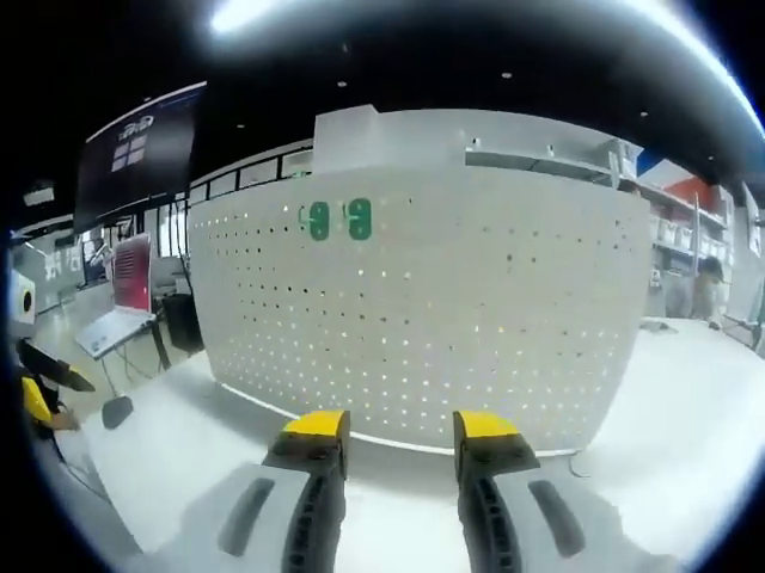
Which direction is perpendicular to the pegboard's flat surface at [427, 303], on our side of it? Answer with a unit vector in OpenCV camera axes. x=-0.30, y=0.22, z=-0.93
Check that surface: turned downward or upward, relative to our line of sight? Down
